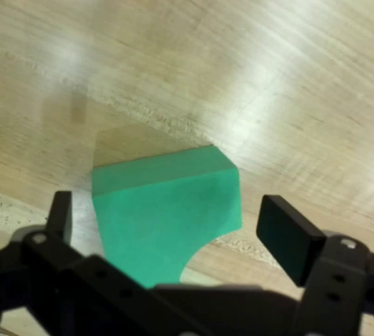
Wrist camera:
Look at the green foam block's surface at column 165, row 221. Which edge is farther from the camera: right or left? Right
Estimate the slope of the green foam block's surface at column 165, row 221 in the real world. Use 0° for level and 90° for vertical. 5 deg
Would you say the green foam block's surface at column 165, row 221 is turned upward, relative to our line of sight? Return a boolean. False
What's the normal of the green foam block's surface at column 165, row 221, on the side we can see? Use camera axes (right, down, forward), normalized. [0.25, 0.30, -0.92]
